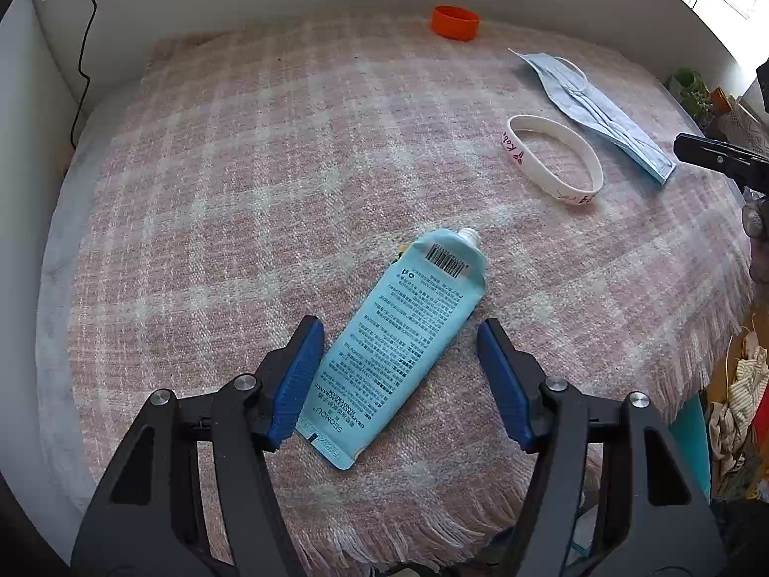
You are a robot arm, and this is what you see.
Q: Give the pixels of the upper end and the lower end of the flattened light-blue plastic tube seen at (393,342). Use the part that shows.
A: (470,227) and (311,451)
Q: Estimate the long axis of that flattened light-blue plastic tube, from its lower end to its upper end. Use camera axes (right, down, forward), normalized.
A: x=0.57, y=-0.82, z=0.03
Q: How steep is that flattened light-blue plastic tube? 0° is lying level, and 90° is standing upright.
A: 14 deg.
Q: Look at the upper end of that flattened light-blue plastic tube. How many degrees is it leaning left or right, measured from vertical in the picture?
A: 35 deg right.
